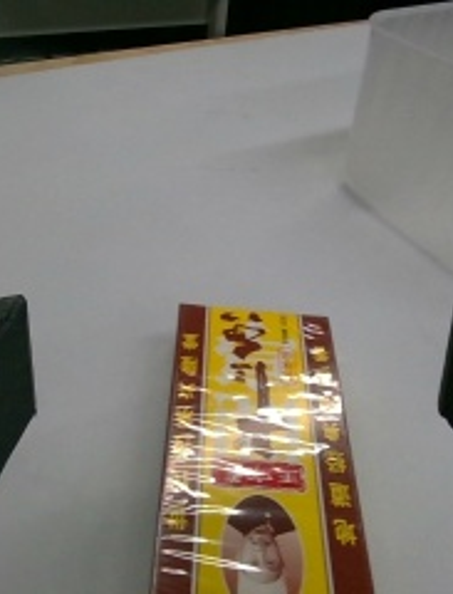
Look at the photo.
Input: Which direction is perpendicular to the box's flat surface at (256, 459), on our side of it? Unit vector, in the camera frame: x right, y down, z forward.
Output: (0.12, -0.71, -0.69)
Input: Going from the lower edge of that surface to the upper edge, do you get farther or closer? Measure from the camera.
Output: farther
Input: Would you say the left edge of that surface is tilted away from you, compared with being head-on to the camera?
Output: no
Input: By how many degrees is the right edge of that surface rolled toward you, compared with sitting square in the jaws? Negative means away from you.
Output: -4
